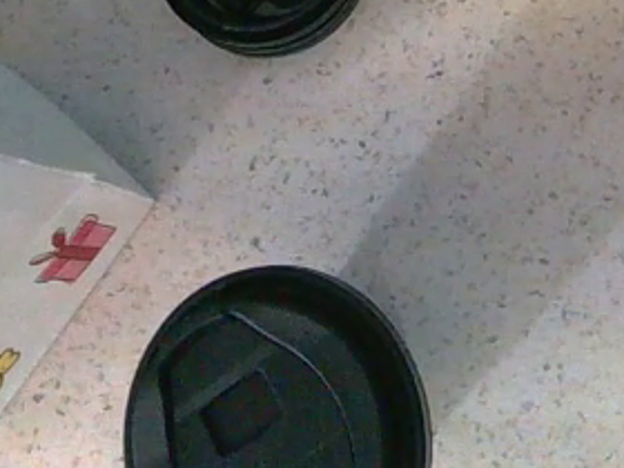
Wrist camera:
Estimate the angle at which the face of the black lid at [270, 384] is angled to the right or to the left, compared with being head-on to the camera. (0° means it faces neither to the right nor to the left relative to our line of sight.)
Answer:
16 degrees to the left
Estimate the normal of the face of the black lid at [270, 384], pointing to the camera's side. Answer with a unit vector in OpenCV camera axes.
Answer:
x=-0.23, y=-0.06, z=-0.97
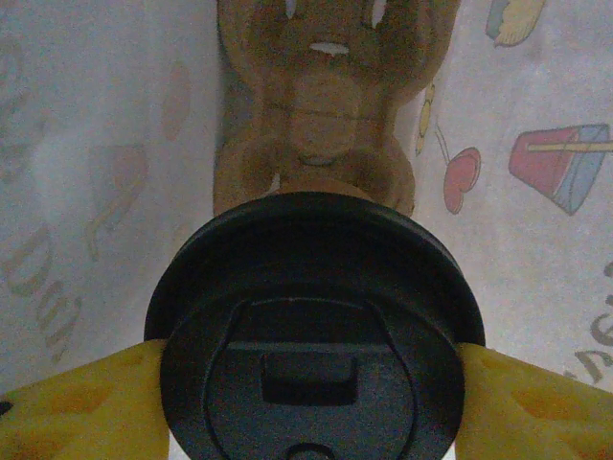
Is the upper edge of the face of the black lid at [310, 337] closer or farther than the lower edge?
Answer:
closer
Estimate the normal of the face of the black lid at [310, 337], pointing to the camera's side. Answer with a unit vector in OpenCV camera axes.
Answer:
x=-0.02, y=0.35, z=-0.94
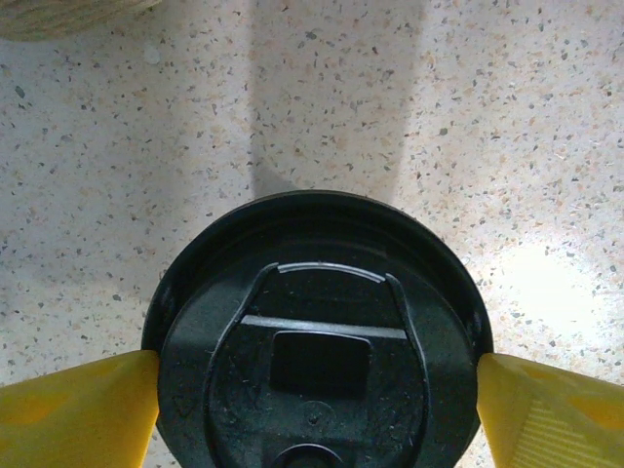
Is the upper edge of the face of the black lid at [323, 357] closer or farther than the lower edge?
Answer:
closer
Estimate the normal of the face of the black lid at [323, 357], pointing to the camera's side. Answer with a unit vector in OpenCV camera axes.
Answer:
x=-0.02, y=0.13, z=-0.99
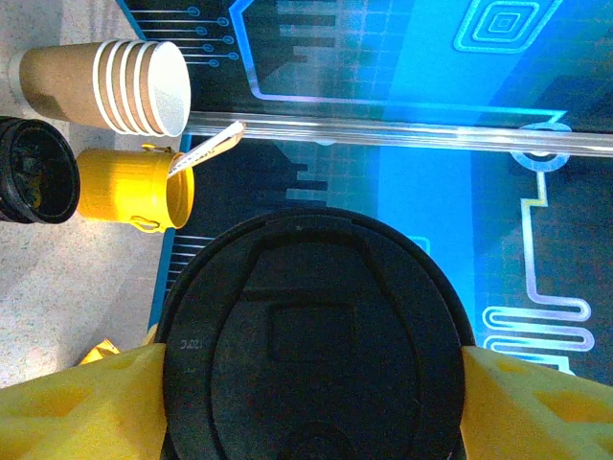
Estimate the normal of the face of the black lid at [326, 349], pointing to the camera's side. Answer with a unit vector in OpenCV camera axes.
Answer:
x=-0.01, y=-0.29, z=-0.96
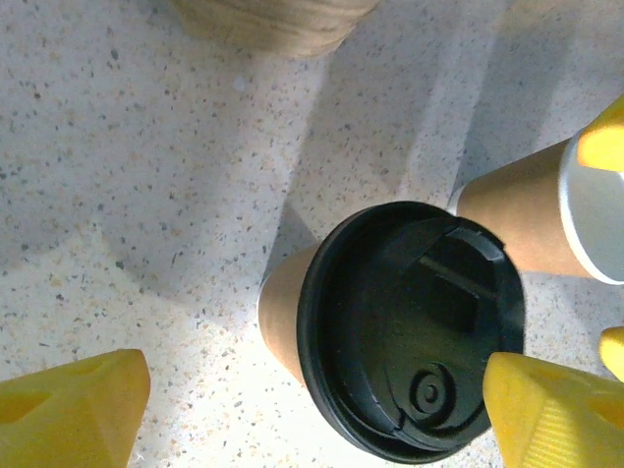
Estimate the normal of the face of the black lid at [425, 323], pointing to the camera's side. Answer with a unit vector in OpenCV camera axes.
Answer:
x=0.40, y=-0.12, z=-0.91
